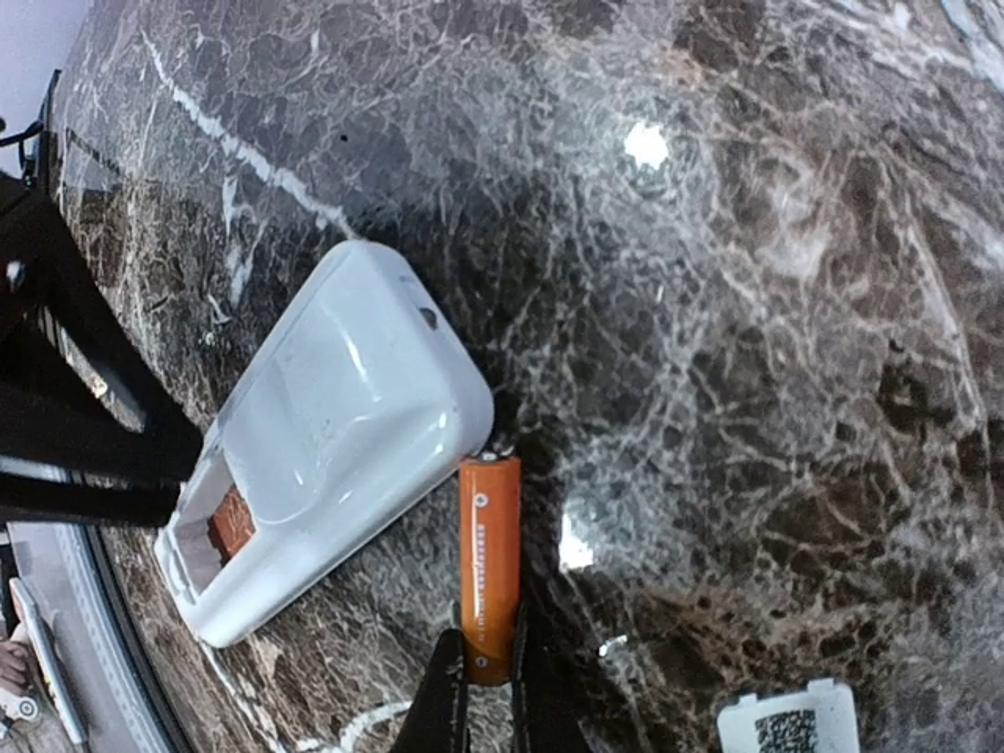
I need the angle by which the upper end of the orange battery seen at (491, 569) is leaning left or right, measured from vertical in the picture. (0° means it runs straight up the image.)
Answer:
Right by 2 degrees.
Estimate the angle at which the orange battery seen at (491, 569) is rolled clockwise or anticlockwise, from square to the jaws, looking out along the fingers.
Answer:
Clockwise by 2 degrees.
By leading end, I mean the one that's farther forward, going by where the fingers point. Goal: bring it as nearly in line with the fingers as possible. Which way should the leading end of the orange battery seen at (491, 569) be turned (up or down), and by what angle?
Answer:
Turn it down by 65 degrees.
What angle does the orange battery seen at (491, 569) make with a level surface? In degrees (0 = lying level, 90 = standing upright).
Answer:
2 degrees.
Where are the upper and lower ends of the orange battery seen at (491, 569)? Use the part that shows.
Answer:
(495, 454) and (486, 684)
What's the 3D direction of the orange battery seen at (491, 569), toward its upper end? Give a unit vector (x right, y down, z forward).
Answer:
x=0.03, y=-1.00, z=0.00
